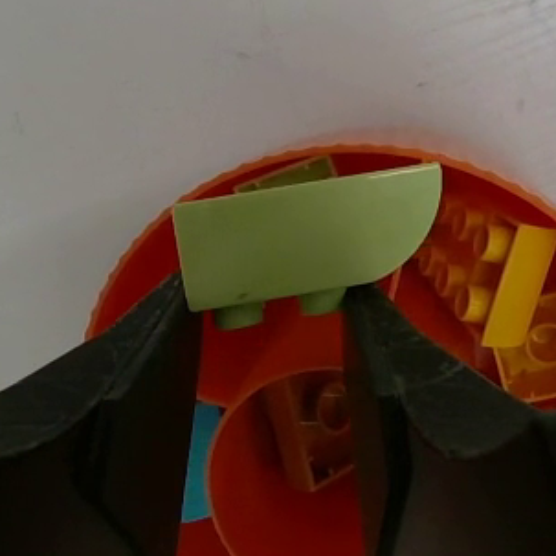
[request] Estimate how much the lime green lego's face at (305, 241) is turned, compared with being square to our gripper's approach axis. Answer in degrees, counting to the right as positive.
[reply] 3
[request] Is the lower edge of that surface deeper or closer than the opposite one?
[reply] deeper
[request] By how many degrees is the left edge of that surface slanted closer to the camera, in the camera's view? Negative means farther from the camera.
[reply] 3
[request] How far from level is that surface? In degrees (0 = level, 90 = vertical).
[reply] 14 degrees
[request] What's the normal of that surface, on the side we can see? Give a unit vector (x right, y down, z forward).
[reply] (0.02, 0.36, -0.93)
